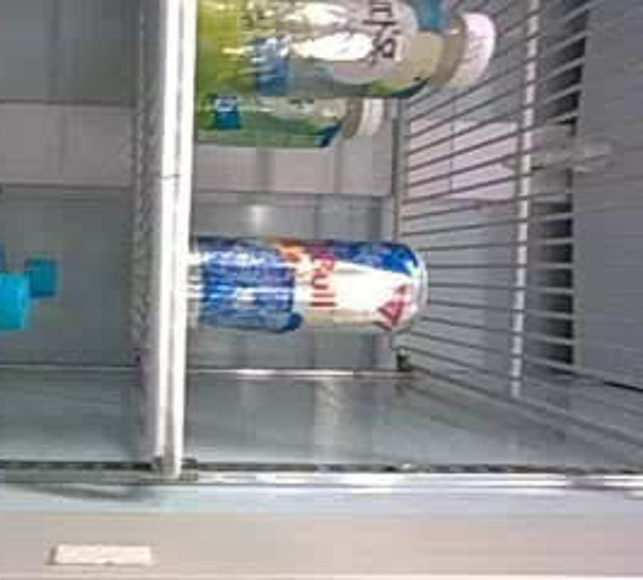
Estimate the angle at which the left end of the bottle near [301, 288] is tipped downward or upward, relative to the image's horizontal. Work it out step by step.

Ends: left [189, 286]; right [426, 289]
Result: 1° up.

